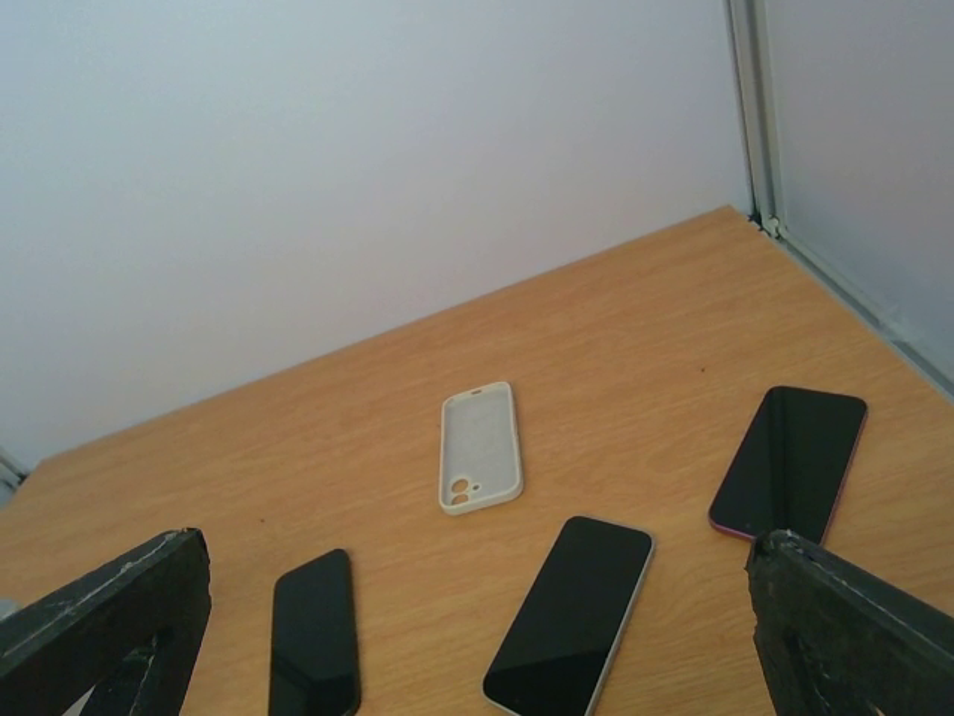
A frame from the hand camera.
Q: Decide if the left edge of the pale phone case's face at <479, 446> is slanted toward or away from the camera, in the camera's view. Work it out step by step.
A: Normal (right, down, forward): [-0.38, -0.74, -0.55]
Result: Away.
